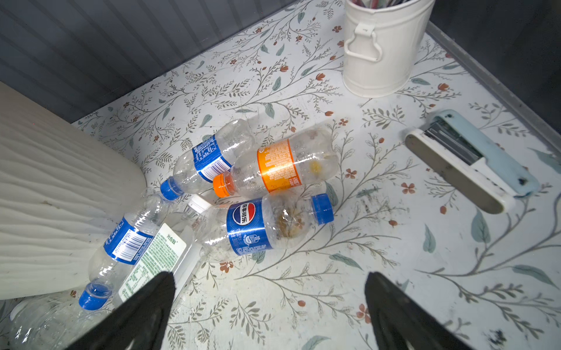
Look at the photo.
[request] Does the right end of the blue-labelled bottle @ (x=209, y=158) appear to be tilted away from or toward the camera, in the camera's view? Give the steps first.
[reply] Ends: right (x=249, y=125); left (x=164, y=196)
Axis, left to right (right, down, forward): (0.80, -0.58, -0.12)
Result: Toward.
